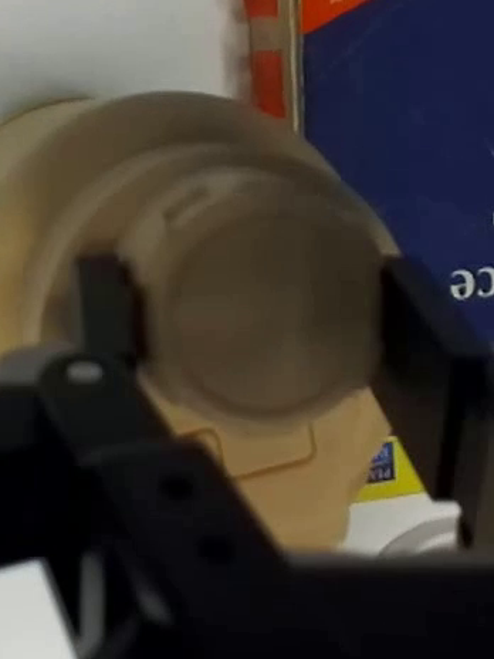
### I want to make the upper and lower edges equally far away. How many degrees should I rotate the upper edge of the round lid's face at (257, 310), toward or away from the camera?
Turn it 7° away from the camera

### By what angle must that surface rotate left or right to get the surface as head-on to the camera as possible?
Turn it 22° left

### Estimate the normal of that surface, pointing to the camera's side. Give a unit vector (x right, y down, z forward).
(0.36, 0.13, -0.92)

